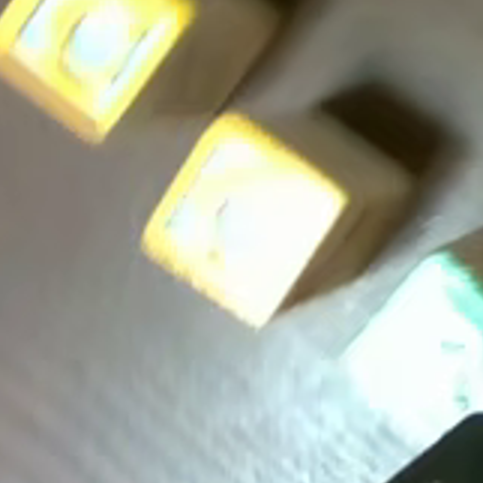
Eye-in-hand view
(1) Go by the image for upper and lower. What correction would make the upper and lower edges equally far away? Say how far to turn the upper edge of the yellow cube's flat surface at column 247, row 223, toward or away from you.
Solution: turn it away from me by 8°
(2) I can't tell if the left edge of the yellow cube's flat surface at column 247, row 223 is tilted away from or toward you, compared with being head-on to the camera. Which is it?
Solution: away
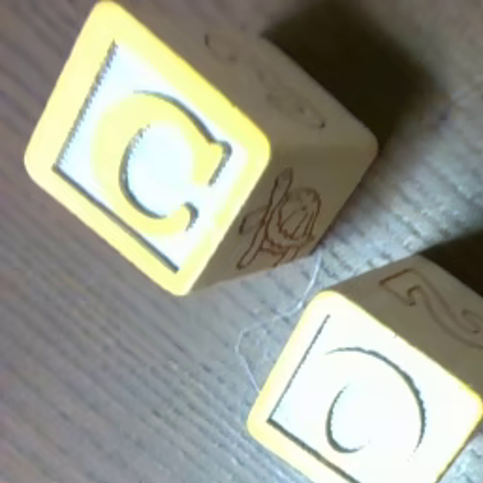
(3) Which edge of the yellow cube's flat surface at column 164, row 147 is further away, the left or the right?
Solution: left
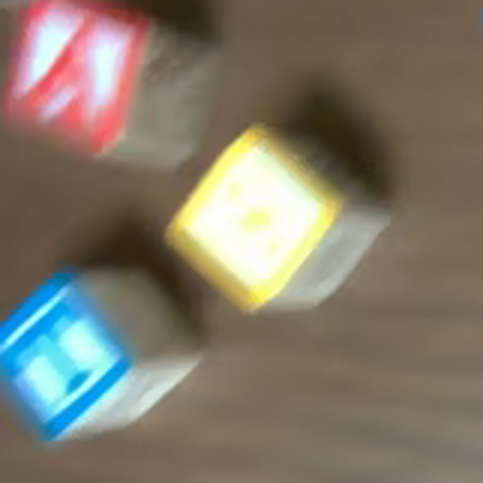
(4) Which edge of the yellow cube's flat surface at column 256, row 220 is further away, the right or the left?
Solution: left
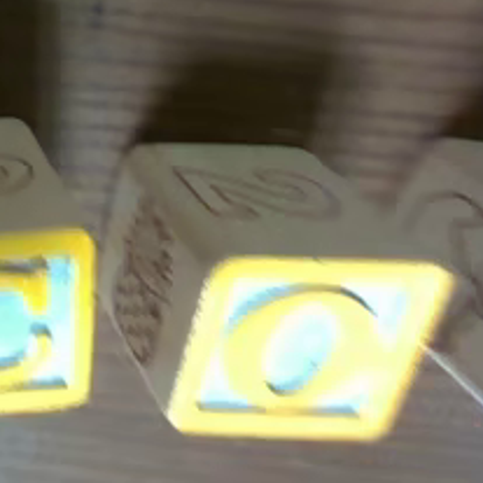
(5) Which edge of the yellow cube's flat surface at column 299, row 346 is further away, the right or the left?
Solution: right
